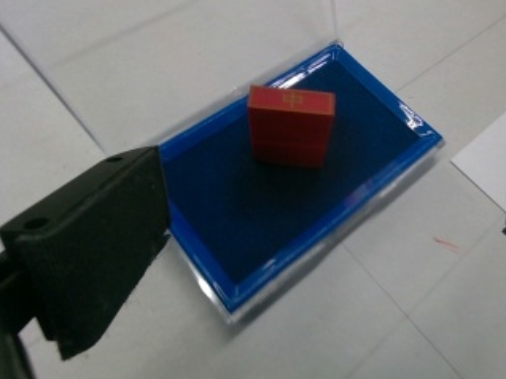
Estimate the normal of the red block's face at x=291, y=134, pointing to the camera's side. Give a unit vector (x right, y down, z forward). x=-0.13, y=0.84, z=-0.53
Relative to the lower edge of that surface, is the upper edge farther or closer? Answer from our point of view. Closer
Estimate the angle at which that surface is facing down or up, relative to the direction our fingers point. 40° down
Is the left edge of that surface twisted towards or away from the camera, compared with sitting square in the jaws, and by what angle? 2° away
